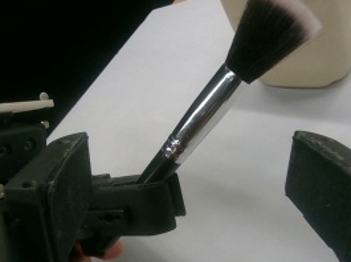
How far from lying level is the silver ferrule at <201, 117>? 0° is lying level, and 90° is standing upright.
20°
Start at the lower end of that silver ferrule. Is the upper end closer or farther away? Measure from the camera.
closer
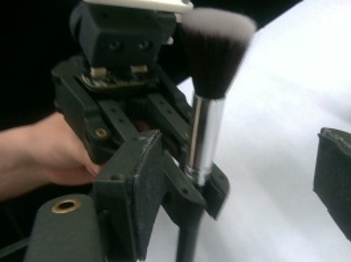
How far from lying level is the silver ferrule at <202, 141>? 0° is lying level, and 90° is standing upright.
54°
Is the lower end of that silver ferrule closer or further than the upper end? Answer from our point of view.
further
